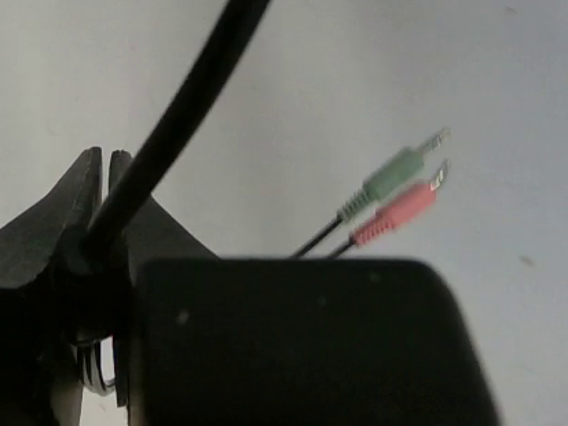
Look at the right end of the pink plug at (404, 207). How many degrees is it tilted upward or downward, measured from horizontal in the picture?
Up by 37 degrees.
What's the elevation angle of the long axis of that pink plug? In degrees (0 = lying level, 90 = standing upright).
0 degrees.
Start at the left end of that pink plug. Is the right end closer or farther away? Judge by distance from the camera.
Farther away.
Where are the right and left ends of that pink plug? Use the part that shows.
(455, 169) and (355, 244)
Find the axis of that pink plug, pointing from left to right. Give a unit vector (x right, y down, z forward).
[0.77, -0.55, 0.33]
